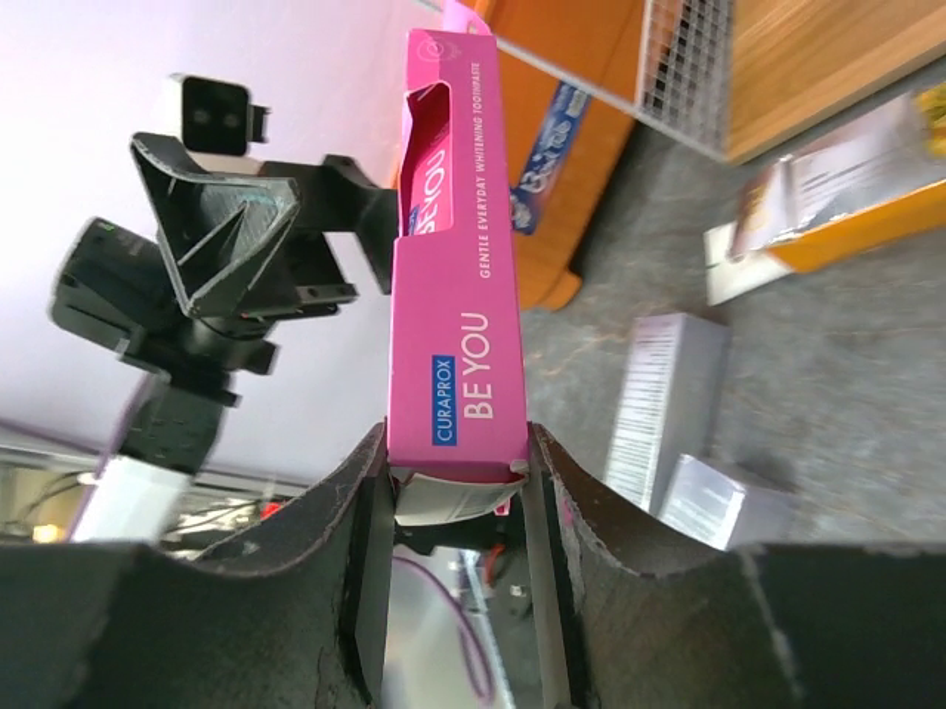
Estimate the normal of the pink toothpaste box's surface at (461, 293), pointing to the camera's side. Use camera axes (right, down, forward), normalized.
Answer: (0.09, -0.48, -0.87)
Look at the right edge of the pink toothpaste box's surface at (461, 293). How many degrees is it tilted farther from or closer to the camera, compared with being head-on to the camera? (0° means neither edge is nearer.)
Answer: 5 degrees farther from the camera
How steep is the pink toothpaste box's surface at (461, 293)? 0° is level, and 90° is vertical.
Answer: 70 degrees
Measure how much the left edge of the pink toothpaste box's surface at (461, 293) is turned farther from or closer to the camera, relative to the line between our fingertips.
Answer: 5 degrees closer to the camera
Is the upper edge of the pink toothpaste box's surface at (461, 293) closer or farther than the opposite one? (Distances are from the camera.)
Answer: Farther
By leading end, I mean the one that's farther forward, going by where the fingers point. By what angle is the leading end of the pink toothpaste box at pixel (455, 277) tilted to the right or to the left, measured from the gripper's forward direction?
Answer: 0 degrees
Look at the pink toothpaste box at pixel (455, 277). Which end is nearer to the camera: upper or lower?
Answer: The lower end
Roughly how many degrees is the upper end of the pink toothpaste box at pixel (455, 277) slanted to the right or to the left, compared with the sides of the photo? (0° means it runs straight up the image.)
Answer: 0 degrees
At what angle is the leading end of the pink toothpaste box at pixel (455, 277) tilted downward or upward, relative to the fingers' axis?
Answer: 10 degrees upward
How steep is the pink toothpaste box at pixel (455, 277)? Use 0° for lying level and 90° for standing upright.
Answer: 2 degrees
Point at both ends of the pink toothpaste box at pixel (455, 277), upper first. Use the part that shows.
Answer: (454, 3) and (456, 523)
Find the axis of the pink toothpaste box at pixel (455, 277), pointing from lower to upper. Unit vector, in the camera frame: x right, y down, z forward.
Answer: (-0.02, -0.86, 0.50)
